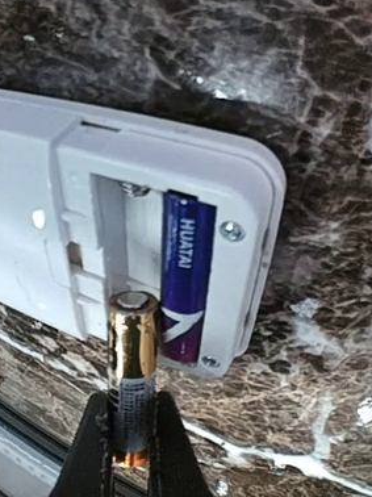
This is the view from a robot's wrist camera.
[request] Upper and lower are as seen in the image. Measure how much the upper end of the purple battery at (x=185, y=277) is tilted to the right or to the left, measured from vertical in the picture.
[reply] To the right by 3 degrees.
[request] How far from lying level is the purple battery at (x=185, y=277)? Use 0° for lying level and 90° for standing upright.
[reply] 1 degree.
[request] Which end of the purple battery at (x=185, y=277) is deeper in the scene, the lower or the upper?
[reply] The lower end.
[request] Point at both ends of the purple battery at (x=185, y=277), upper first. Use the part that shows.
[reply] (x=189, y=191) and (x=179, y=362)
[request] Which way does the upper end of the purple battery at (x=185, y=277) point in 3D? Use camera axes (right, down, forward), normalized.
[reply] x=0.04, y=-0.75, z=-0.66
